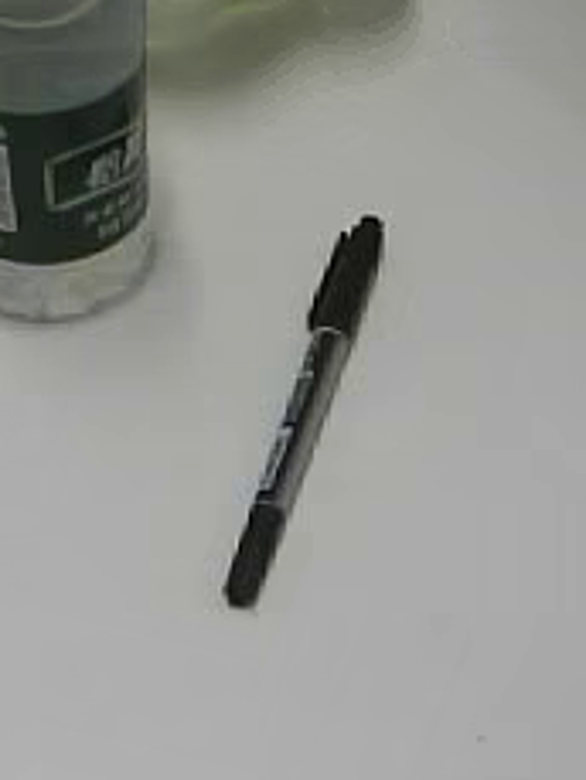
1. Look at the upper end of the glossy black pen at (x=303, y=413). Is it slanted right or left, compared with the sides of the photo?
right
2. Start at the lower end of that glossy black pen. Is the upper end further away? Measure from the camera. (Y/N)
Y
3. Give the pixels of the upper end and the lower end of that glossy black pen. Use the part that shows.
(x=371, y=216) and (x=237, y=606)
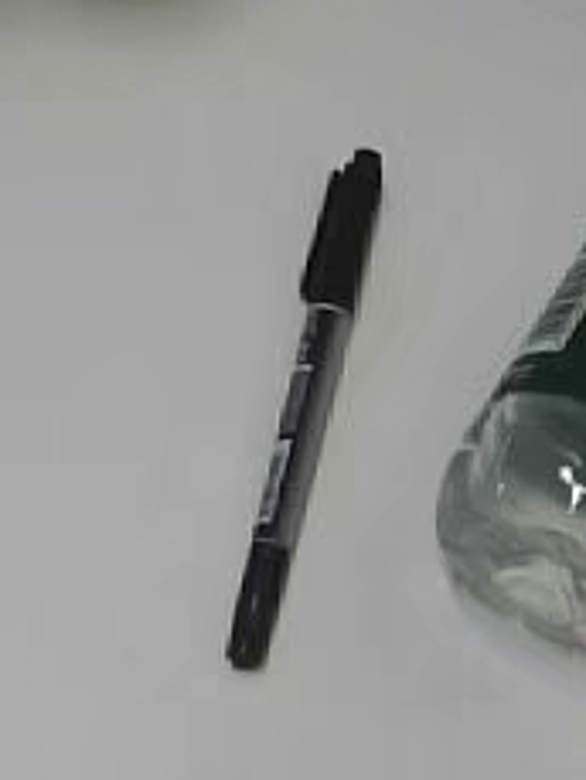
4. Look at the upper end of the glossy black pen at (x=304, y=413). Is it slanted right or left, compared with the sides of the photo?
right
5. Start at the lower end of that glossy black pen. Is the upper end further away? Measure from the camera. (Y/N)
Y
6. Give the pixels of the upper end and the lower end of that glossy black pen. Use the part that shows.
(x=364, y=149) and (x=245, y=670)
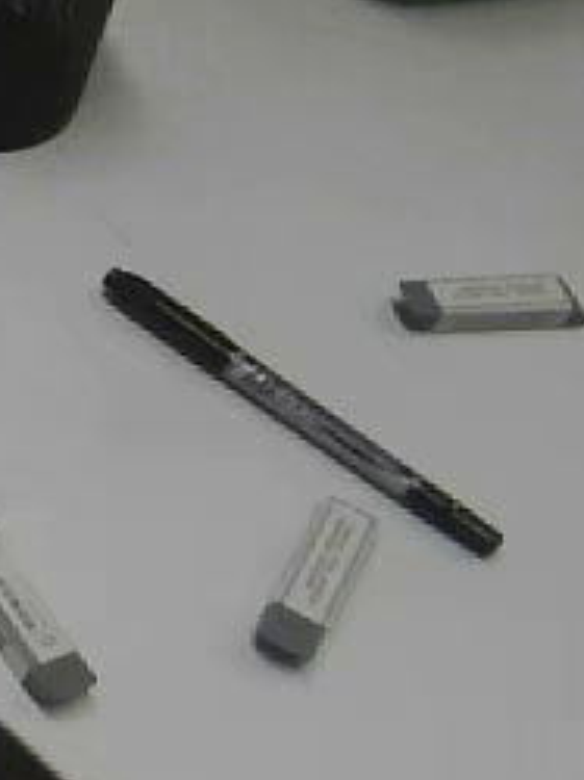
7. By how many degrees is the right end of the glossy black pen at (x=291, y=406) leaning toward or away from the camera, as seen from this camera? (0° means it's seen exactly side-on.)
toward by 9 degrees
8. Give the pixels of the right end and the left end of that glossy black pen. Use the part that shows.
(x=495, y=550) and (x=104, y=276)
